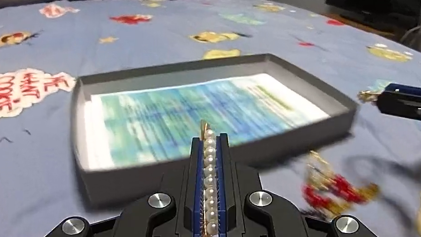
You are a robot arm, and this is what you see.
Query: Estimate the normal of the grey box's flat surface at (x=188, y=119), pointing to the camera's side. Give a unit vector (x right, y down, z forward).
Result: [0.06, -0.84, -0.54]
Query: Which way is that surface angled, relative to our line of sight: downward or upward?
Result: Up
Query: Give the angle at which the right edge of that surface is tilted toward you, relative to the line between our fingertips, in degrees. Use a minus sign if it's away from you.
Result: -3
